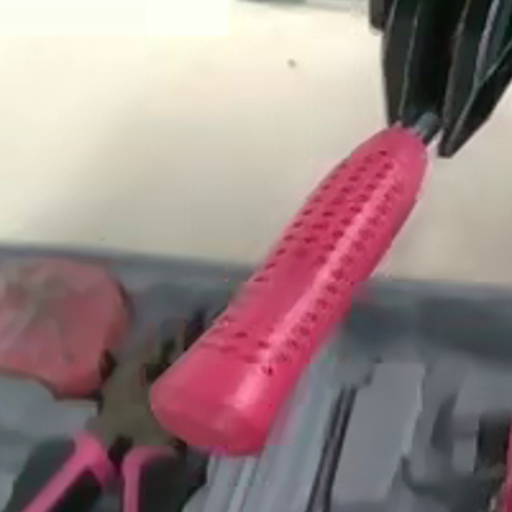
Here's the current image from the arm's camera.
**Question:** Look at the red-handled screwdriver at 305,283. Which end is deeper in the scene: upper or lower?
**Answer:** The upper end

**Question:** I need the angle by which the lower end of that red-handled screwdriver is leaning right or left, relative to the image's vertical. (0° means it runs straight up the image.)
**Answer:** Left by 35 degrees

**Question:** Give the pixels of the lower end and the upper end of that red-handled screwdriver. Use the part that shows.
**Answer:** 189,446 and 423,117

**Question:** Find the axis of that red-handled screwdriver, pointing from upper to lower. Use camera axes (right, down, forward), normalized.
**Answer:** x=-0.48, y=0.62, z=-0.62

